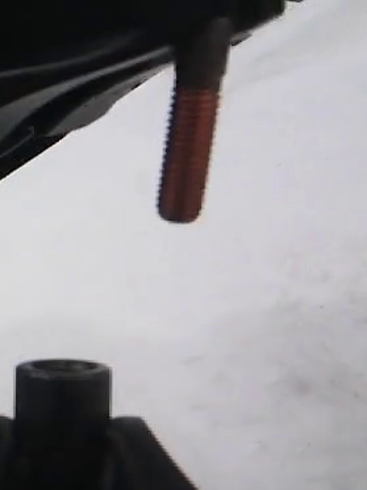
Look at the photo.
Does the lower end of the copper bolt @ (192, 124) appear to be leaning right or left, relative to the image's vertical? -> left
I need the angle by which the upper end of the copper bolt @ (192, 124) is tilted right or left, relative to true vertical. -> 30 degrees right
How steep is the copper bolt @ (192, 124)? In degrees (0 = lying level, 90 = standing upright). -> 56 degrees
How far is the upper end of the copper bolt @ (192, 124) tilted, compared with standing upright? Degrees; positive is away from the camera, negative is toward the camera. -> 19
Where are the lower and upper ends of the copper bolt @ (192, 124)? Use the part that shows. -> (176, 222) and (209, 17)
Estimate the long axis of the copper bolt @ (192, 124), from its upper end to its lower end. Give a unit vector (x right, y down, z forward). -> (-0.15, 0.94, 0.30)
